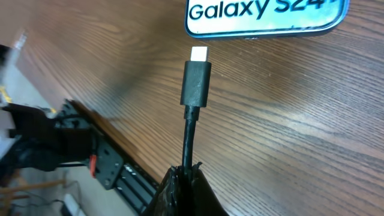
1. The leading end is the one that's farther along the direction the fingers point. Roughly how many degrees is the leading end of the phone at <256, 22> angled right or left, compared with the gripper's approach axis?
Left by 64 deg
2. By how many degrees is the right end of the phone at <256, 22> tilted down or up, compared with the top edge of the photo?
Up by 2 deg
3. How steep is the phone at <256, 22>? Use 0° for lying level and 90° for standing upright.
5 deg
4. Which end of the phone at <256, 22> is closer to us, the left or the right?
Right
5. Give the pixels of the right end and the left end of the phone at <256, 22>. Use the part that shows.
<345, 19> and <185, 24>
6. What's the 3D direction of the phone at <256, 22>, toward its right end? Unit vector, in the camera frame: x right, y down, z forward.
(0.90, 0.15, -0.41)
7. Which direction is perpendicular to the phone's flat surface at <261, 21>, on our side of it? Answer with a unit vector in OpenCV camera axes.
(-0.42, 0.03, -0.91)
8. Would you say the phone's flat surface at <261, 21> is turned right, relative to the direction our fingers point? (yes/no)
No
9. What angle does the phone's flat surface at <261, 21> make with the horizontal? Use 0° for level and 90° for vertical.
10 deg
